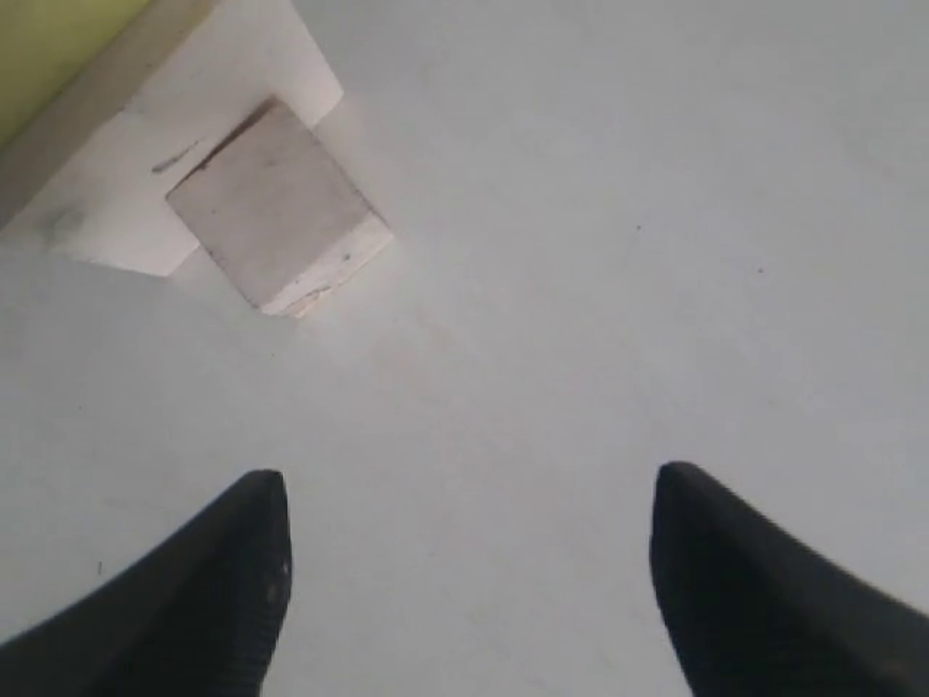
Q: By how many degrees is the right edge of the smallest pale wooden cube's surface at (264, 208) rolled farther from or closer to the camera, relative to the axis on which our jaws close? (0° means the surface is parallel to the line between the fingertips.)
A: 1° closer to the camera
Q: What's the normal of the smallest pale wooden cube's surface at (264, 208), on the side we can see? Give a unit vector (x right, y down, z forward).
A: [0.00, 0.00, -1.00]
